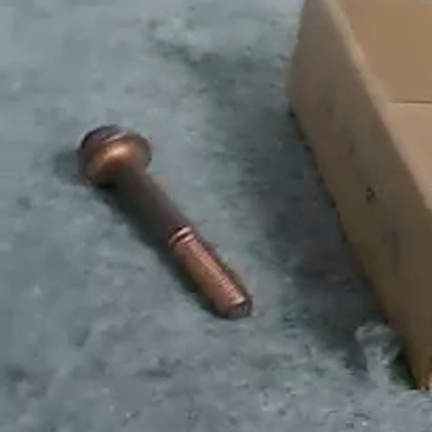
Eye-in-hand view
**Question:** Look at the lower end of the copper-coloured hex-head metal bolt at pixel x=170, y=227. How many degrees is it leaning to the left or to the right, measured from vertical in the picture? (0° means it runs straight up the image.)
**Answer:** 40 degrees right

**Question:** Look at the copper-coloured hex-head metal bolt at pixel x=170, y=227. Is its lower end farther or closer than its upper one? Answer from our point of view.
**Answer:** Closer

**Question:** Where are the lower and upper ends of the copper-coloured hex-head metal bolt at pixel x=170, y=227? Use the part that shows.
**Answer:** x=244, y=316 and x=91, y=130

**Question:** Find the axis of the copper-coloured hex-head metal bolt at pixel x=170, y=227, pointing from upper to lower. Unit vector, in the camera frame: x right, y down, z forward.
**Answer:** (0.48, 0.63, -0.61)

